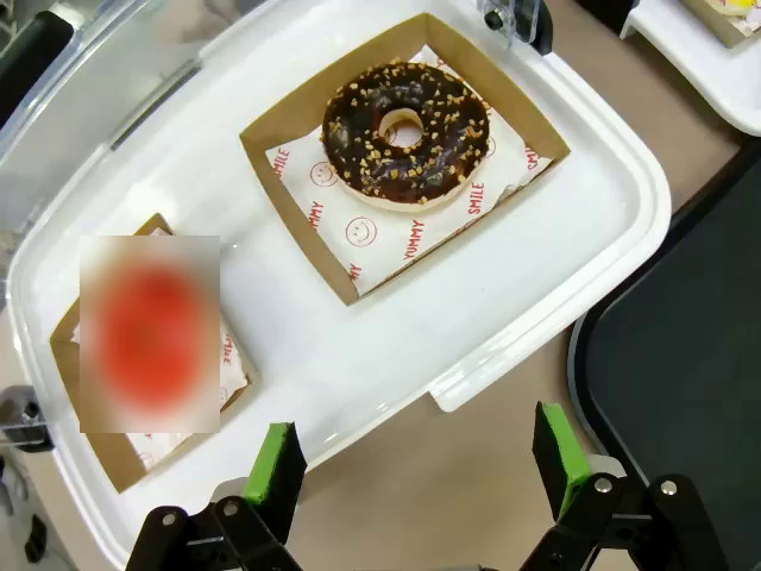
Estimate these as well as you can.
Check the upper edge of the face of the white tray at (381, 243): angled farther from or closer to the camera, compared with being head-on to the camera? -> Farther.
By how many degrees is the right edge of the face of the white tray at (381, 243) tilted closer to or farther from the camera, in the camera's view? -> Closer by 12 degrees.
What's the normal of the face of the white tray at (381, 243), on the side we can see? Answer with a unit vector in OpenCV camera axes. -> x=-0.20, y=-0.14, z=-0.97
